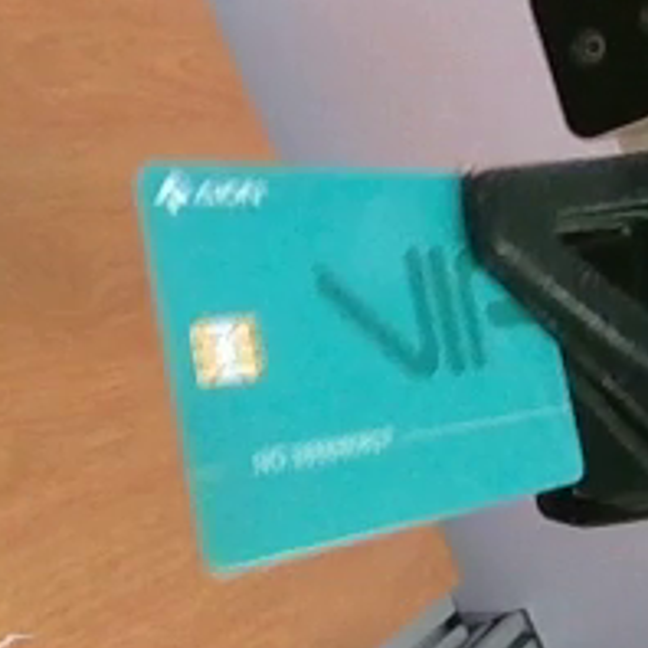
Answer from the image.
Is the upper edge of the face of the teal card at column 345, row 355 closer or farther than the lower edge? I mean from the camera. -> farther
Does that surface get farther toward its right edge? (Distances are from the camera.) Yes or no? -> yes
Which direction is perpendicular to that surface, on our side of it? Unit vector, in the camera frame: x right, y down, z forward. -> (0.67, -0.21, -0.71)
